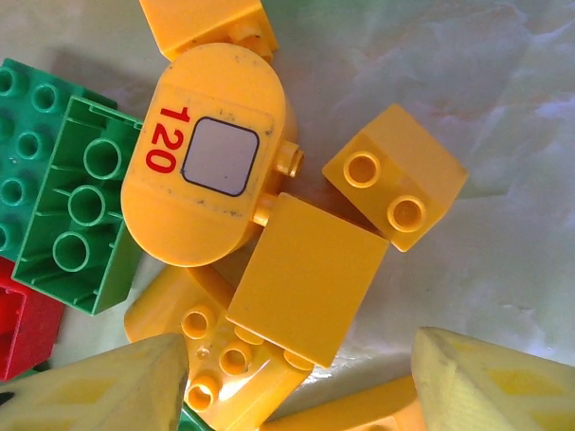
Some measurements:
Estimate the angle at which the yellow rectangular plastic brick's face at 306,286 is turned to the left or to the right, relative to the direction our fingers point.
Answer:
6° left
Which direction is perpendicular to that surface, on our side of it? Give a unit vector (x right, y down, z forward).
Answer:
[-0.12, 0.03, -0.99]
